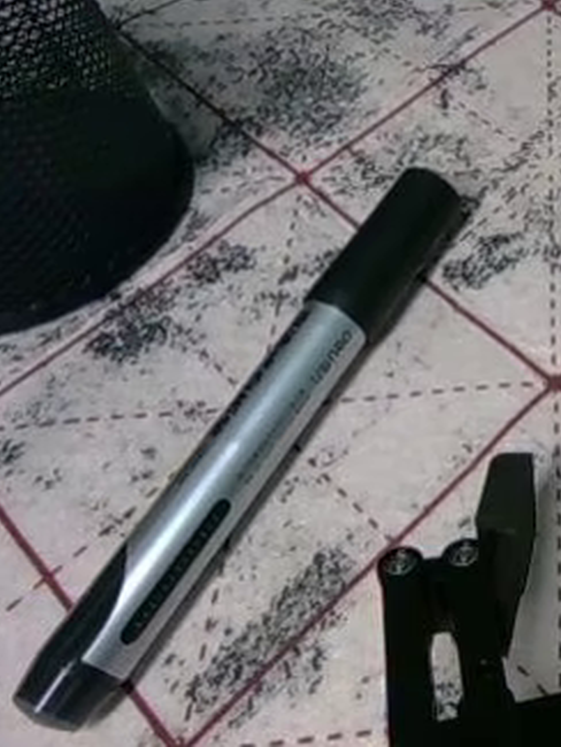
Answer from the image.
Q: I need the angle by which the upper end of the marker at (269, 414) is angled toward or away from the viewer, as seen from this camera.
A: 14 deg away from the viewer.
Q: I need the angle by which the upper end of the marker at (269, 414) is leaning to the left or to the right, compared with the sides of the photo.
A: 37 deg to the right.
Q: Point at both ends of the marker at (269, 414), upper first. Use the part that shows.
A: (446, 181) and (36, 718)
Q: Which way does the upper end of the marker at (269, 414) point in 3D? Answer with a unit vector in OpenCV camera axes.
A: [0.56, -0.79, 0.26]
